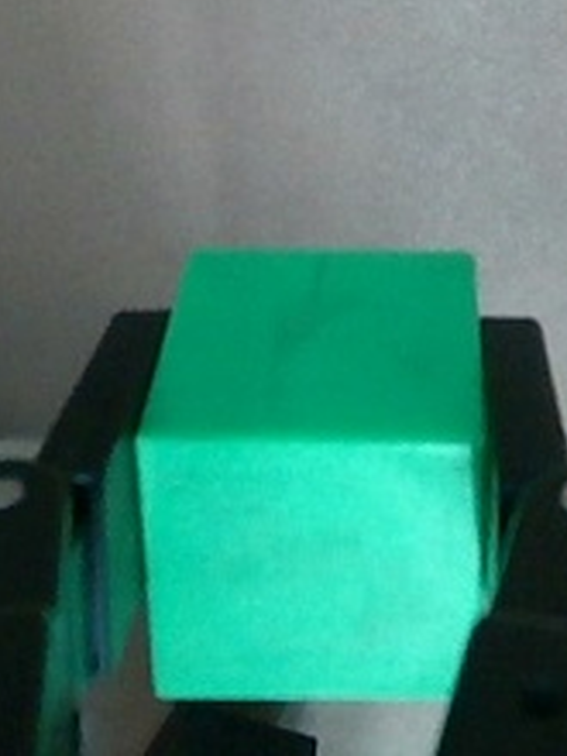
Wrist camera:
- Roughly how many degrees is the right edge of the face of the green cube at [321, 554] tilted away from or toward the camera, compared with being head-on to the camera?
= Toward by 6 degrees
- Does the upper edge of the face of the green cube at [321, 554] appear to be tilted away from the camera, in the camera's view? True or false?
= False
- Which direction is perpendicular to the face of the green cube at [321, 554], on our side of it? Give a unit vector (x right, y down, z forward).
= (-0.10, 0.59, -0.80)
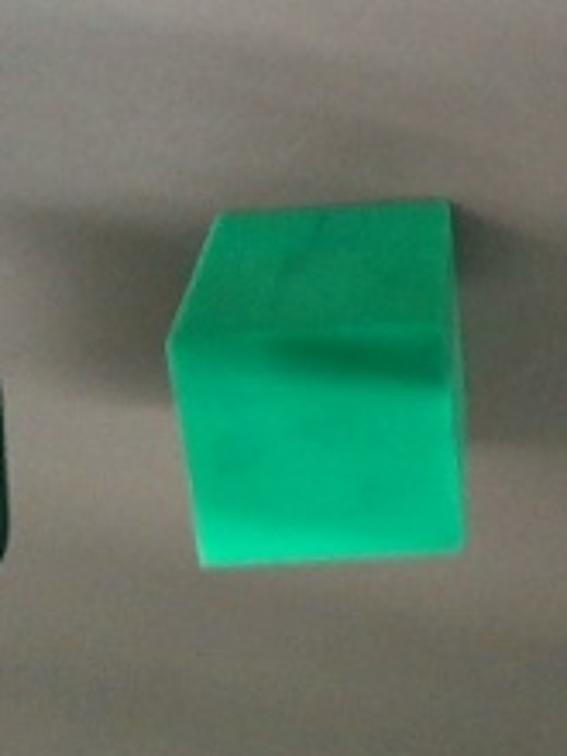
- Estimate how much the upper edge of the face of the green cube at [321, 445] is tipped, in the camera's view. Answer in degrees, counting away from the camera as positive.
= -32
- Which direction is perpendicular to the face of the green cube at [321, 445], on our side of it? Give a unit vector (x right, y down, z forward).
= (-0.15, 0.48, -0.86)
